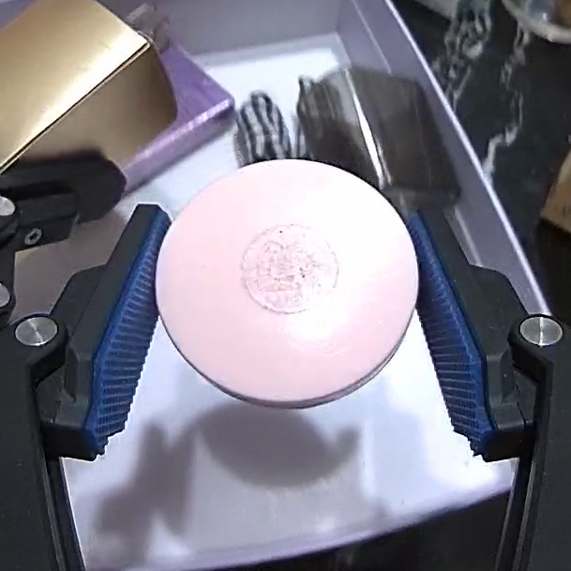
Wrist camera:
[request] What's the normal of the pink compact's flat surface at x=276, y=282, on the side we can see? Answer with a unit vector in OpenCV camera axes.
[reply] [-0.04, -0.28, -0.96]
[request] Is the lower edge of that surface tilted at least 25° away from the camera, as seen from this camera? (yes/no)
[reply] No.
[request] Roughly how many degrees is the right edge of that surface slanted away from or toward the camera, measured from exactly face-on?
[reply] 3° toward.
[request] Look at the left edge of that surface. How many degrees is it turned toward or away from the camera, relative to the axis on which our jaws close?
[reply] 2° away.
